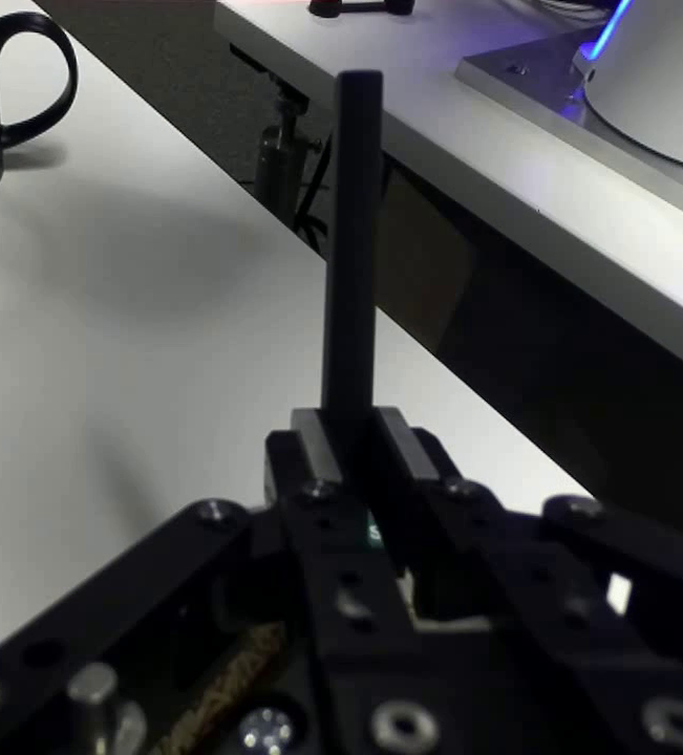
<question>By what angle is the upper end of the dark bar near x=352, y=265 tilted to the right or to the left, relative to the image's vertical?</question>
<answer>Right by 2 degrees</answer>
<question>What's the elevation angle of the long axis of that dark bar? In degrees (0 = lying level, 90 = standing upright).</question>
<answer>46 degrees</answer>
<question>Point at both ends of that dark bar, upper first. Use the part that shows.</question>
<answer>x=359, y=71 and x=346, y=444</answer>
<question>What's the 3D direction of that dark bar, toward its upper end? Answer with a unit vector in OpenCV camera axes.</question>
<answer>(0.03, -1.00, -0.06)</answer>
